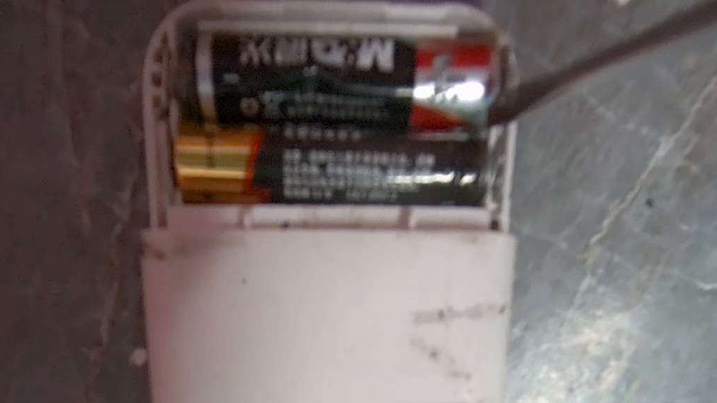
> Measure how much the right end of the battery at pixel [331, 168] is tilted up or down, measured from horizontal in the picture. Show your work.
Ends: right [489, 175]; left [174, 161]
Result: down by 2 degrees
